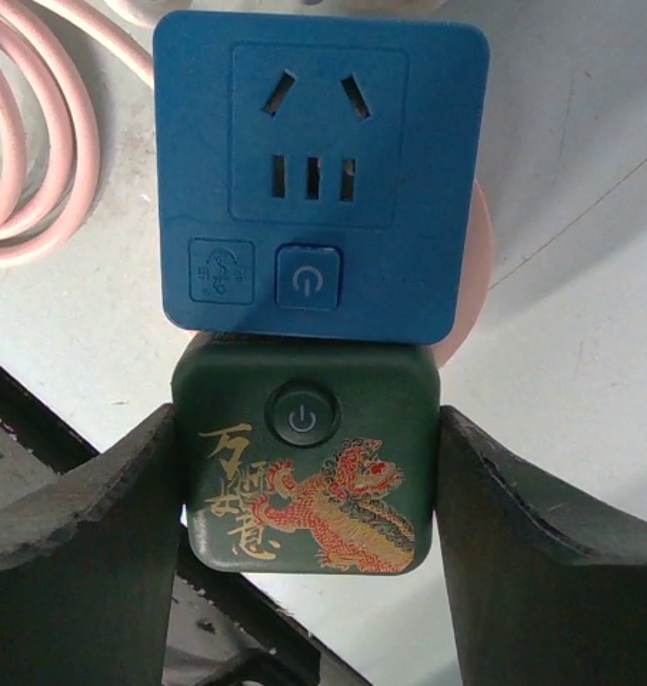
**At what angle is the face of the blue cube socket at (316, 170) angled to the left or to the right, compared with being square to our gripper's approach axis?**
Left by 2 degrees.

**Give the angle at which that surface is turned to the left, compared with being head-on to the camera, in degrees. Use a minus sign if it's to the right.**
2

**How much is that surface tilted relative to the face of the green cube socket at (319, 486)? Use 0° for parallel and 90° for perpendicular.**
5 degrees.

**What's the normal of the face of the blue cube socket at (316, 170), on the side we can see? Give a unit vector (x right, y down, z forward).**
(-0.03, 0.39, -0.92)

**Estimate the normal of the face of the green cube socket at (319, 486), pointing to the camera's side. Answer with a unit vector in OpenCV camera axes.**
(-0.02, 0.30, -0.95)

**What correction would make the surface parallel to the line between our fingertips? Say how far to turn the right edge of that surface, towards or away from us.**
Turn it away from us by 2 degrees.

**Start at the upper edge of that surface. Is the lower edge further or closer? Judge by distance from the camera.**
Further.

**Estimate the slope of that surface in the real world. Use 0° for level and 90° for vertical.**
7 degrees.

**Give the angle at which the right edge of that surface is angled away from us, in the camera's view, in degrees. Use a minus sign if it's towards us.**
-2

